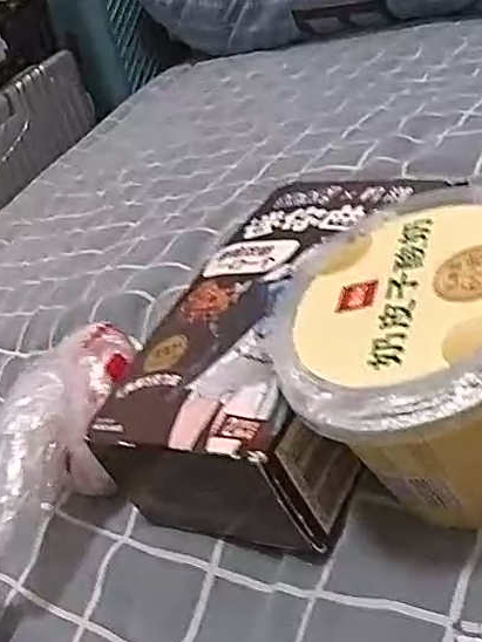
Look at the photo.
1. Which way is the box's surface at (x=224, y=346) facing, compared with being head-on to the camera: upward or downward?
Upward.
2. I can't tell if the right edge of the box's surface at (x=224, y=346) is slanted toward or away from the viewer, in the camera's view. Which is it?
Toward the viewer.
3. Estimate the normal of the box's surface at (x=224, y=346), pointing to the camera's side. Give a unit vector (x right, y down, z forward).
(-0.41, -0.77, -0.49)
